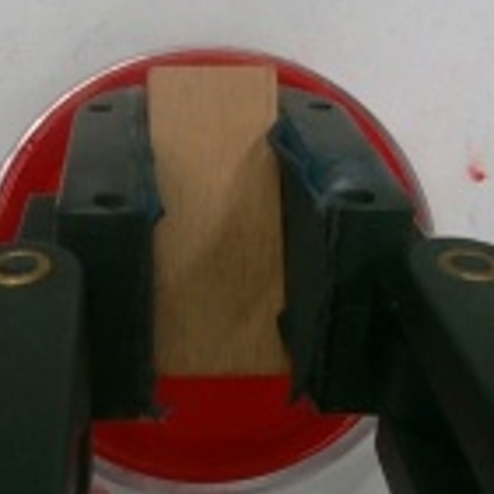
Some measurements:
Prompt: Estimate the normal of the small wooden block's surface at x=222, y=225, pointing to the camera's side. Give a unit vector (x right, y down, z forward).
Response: [0.13, 0.05, -0.99]

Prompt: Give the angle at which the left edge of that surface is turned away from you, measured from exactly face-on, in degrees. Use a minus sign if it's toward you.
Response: -6

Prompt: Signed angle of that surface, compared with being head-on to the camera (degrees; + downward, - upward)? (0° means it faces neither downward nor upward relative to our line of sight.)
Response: 1

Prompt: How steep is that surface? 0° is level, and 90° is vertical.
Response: 16 degrees.

